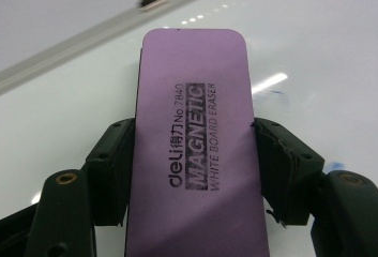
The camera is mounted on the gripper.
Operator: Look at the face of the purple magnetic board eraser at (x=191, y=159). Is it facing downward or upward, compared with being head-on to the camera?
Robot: up
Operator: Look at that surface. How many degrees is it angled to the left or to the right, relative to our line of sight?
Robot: right by 4 degrees
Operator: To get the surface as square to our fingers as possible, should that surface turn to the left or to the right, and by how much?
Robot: turn it right by 1 degree
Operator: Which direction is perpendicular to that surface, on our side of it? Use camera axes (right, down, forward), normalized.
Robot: [0.06, -0.34, -0.94]
